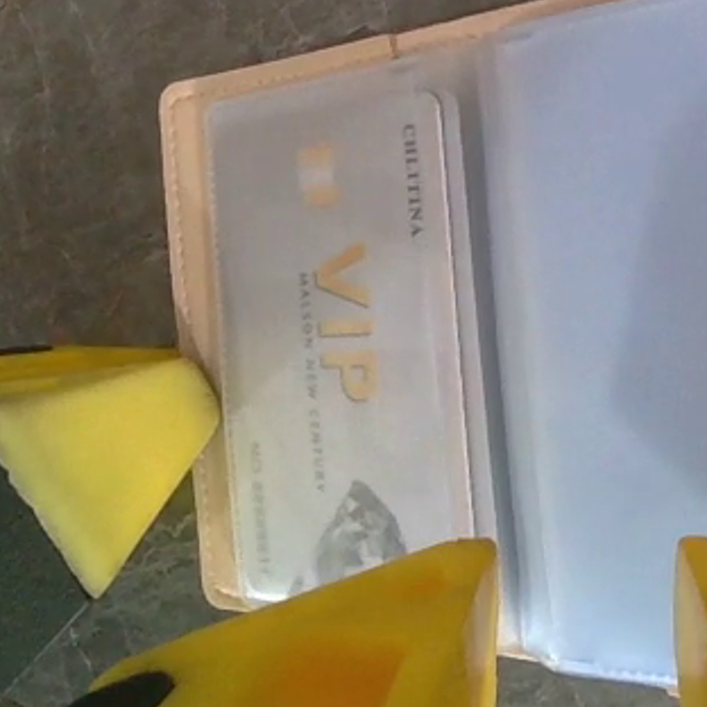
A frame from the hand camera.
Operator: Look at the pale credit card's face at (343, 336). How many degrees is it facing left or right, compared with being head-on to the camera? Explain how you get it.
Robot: Normal (right, down, forward): x=-0.70, y=0.13, z=-0.70
Result: 46 degrees left
